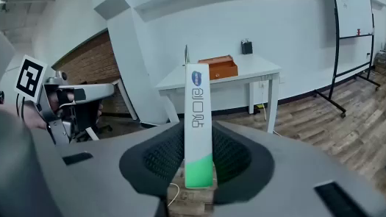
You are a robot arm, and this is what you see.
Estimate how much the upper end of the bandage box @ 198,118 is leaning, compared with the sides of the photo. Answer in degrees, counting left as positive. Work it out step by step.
Ends: upper 196,55; lower 200,188
Result: 2
